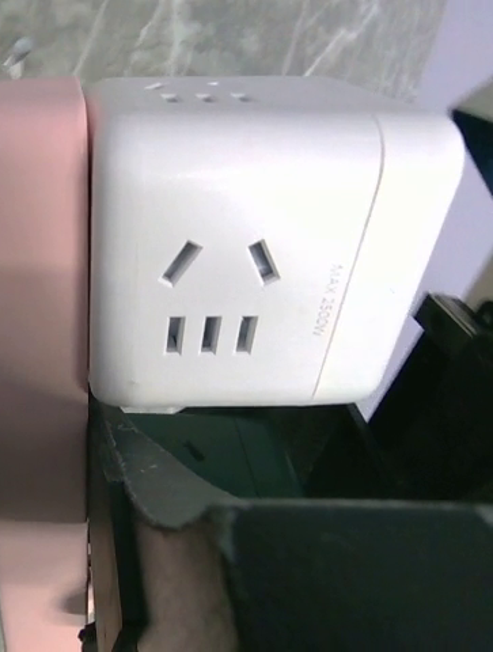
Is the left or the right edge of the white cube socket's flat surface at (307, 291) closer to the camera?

The left edge

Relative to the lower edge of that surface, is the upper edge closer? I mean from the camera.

Yes

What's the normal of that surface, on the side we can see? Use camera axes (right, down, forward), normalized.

x=0.27, y=0.48, z=-0.84

